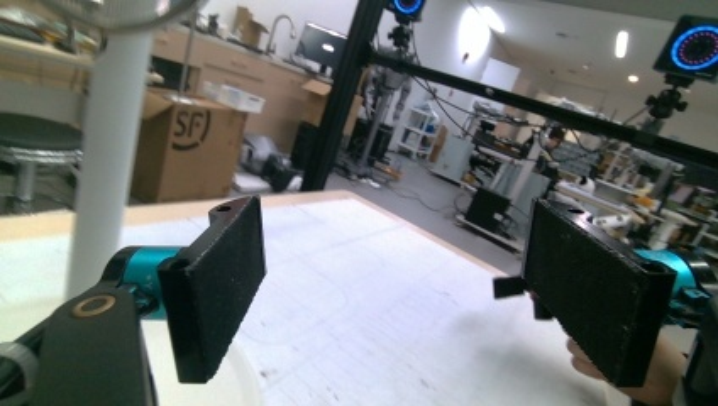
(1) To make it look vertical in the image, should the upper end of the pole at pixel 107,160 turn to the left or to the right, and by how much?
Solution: turn it left by 10°
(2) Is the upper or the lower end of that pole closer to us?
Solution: upper
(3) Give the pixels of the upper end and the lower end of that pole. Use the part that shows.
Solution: 130,23 and 84,298
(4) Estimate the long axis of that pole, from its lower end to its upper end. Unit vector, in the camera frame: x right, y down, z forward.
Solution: [0.35, -0.89, -0.29]
